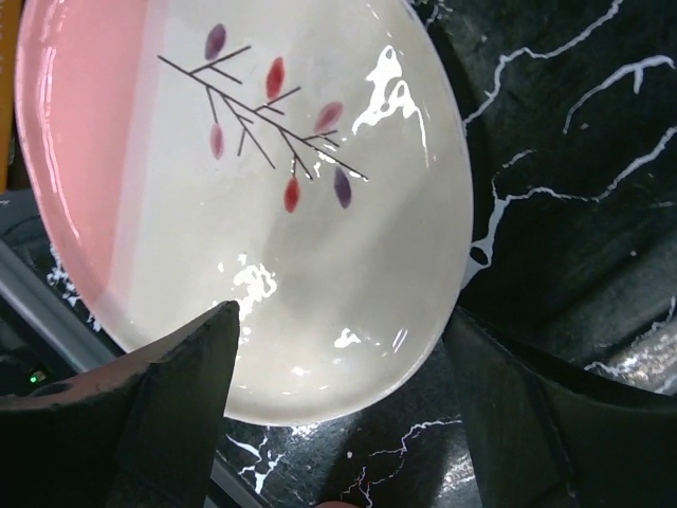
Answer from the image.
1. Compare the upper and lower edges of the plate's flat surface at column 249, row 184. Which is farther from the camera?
Lower.
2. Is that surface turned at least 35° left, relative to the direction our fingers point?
No.
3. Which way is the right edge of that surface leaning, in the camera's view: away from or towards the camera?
Towards.
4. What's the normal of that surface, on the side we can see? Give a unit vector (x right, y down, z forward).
x=-0.40, y=0.32, z=-0.86
